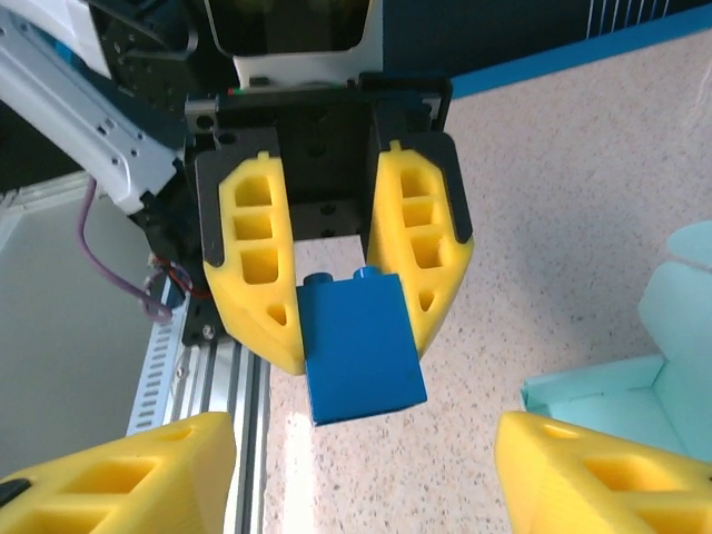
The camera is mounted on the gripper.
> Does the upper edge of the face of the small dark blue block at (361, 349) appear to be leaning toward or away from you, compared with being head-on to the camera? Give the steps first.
Normal (right, down, forward): [0.08, -0.39, -0.92]
Result: Away
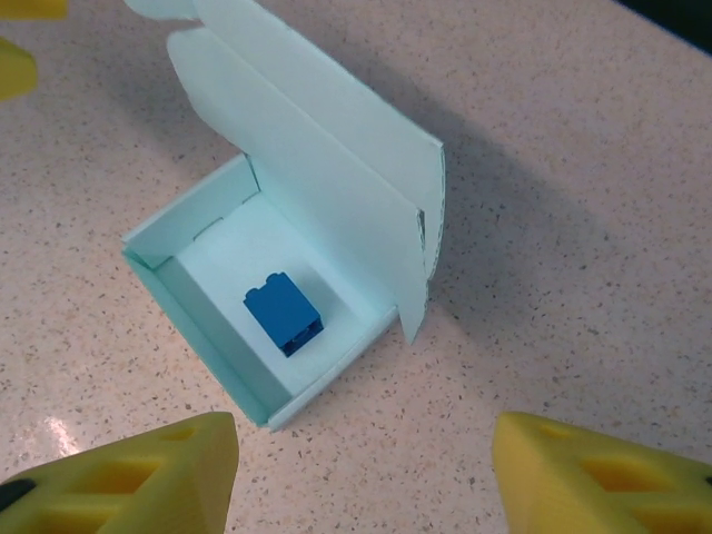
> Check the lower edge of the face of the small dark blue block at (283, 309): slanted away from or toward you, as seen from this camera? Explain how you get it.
Normal (right, down, forward): [-0.03, -0.36, -0.93]
Result: Toward
